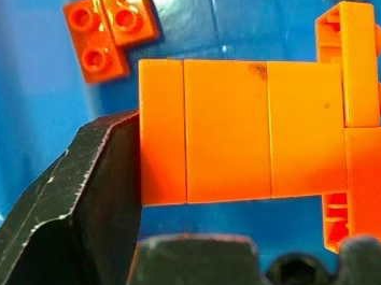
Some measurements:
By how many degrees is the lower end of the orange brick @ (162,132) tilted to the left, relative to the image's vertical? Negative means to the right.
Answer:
0
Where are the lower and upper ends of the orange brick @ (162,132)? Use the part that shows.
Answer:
(163,205) and (162,59)
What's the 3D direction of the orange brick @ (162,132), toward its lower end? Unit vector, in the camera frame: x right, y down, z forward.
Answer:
[0.01, 1.00, 0.02]
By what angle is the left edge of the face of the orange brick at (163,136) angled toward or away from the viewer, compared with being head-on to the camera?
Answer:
0 degrees.
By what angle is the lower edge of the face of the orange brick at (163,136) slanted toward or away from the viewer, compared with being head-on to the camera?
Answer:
0 degrees.
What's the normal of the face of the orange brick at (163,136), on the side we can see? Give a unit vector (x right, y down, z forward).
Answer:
[0.06, 0.02, -1.00]
